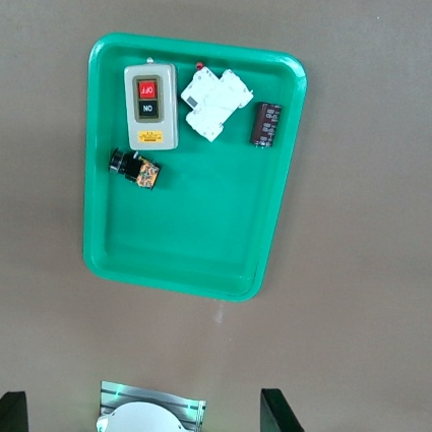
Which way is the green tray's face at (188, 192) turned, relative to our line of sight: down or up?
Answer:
down
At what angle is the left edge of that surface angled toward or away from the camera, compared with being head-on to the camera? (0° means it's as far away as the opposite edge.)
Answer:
away from the camera by 6°
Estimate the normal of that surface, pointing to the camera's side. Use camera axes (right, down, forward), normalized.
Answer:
x=-0.05, y=0.34, z=-0.94
